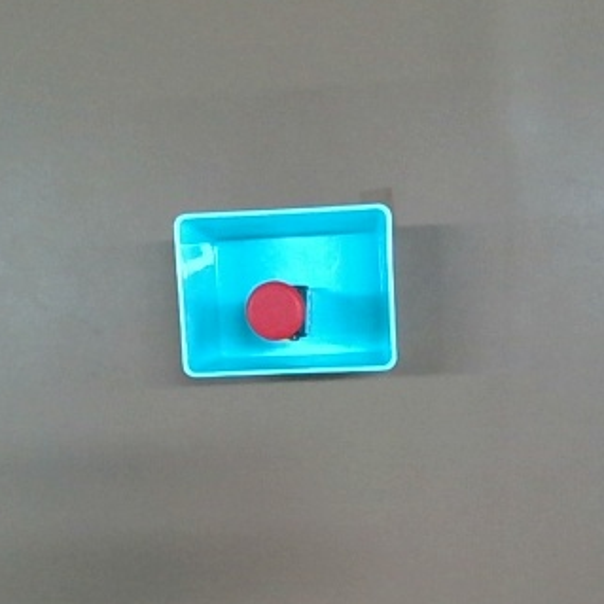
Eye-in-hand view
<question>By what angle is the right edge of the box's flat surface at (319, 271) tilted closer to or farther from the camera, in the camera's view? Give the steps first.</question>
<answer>Normal (right, down, forward): (-0.13, -0.02, -0.99)
Result: closer by 6°</answer>
